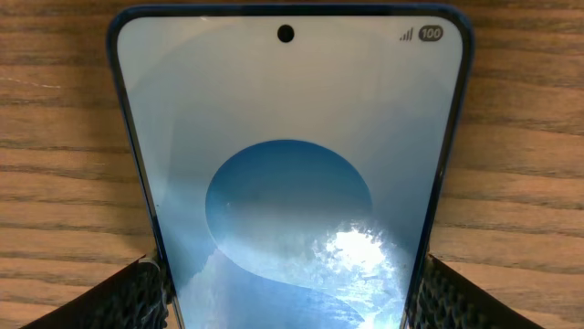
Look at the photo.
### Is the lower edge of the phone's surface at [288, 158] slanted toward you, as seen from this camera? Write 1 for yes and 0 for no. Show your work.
Normal (right, down, forward): (-0.04, 0.43, -0.90)
Result: 0

